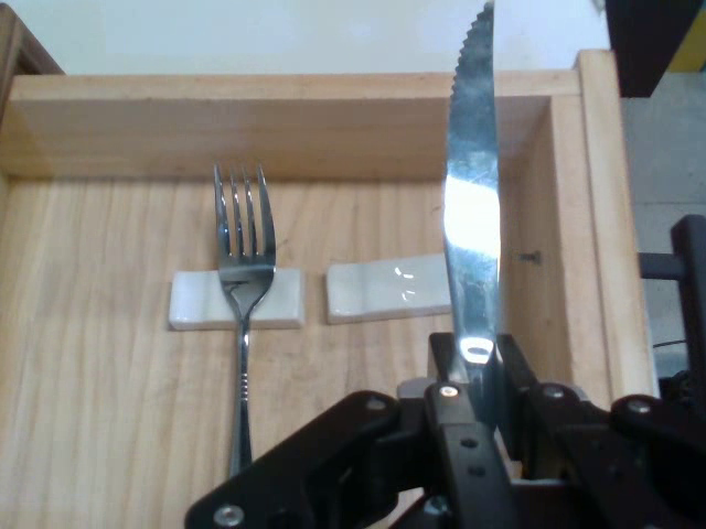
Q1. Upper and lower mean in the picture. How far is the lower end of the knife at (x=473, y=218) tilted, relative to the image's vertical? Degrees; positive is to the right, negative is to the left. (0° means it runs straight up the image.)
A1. 0

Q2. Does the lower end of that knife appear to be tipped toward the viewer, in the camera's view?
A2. Yes.

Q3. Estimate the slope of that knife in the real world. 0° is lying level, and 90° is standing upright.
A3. 10°.

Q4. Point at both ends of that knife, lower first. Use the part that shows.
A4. (x=475, y=423) and (x=473, y=4)

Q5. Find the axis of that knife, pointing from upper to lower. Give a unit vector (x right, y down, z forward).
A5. (-0.03, 0.98, -0.18)

